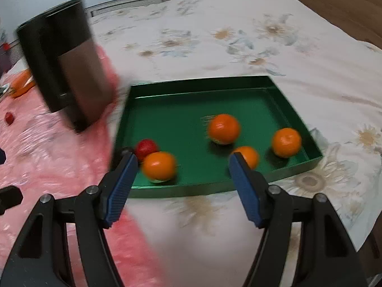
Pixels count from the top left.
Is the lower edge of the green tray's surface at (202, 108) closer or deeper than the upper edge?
closer

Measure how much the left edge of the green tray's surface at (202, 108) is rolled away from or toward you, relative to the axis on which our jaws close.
3° away from me

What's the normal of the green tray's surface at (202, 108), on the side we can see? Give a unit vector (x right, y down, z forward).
[-0.01, -0.60, -0.80]

